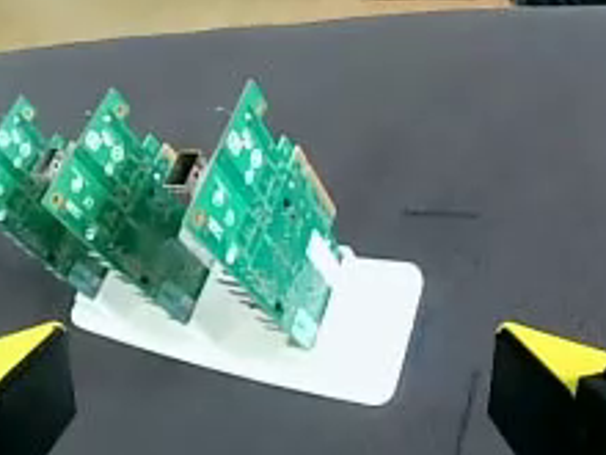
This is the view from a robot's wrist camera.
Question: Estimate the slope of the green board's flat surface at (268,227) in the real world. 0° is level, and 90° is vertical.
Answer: 89 degrees.

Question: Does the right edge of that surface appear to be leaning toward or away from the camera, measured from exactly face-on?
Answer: Away from the camera.

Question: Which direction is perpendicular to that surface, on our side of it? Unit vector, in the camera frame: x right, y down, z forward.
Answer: [0.88, 0.07, -0.47]

